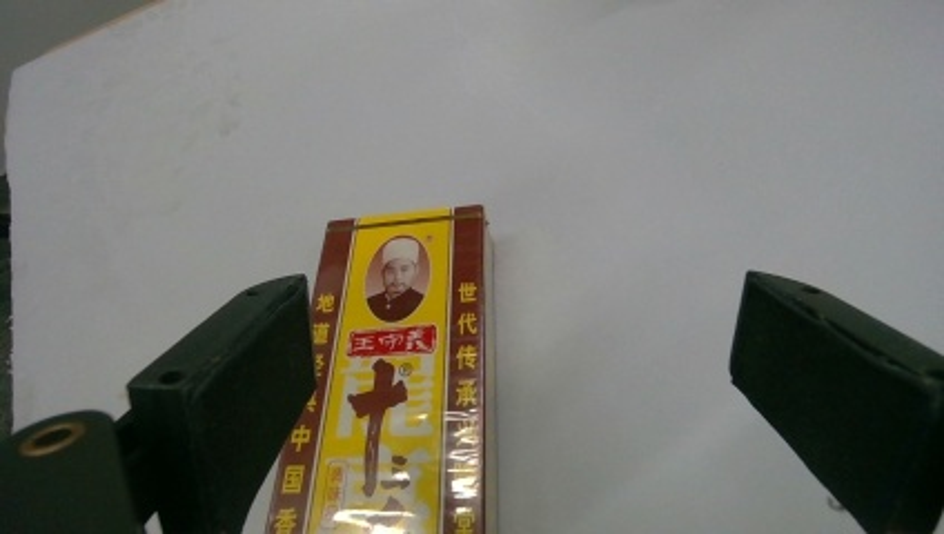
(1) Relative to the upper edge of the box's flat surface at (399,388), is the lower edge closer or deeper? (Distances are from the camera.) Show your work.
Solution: Normal (right, down, forward): (-0.15, -0.52, -0.84)
Result: Closer.
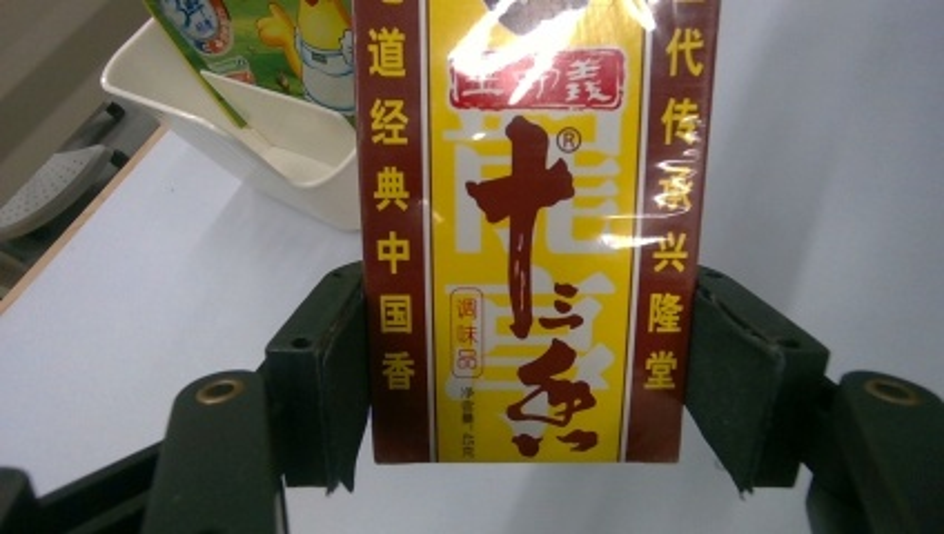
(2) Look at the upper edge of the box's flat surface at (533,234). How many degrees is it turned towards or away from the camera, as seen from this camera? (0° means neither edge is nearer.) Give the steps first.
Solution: Normal (right, down, forward): (-0.04, 0.18, -0.98)
Result: Towards by 7°.
